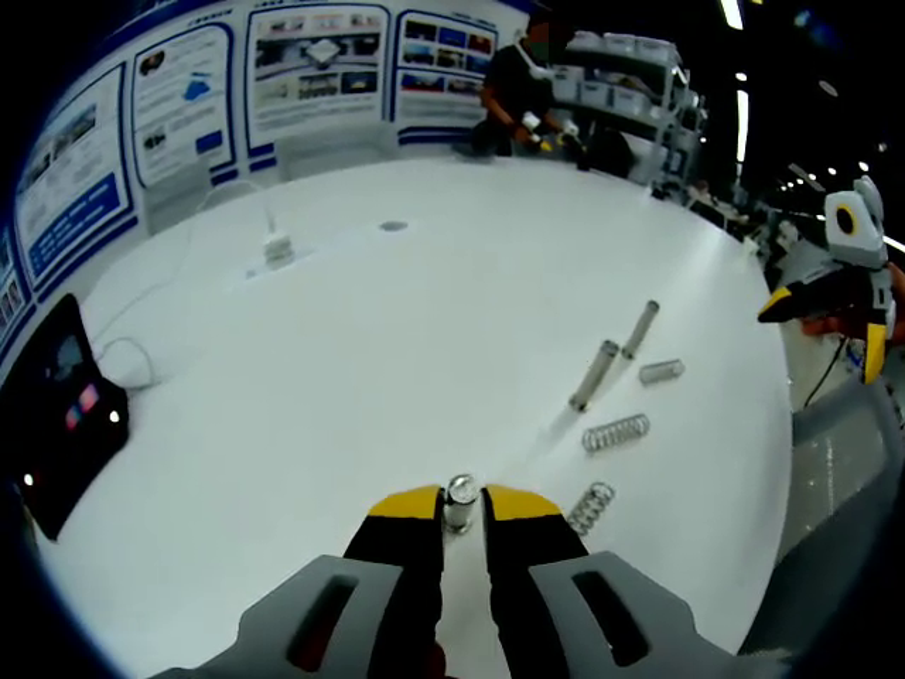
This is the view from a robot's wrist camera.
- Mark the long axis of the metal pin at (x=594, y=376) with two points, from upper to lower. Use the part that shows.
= (x=613, y=342) and (x=574, y=409)
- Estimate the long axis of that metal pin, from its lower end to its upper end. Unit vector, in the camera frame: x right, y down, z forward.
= x=0.06, y=-0.74, z=-0.67
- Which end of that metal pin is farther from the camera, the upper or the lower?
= The lower end.
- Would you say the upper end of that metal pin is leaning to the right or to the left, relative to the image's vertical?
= To the right.
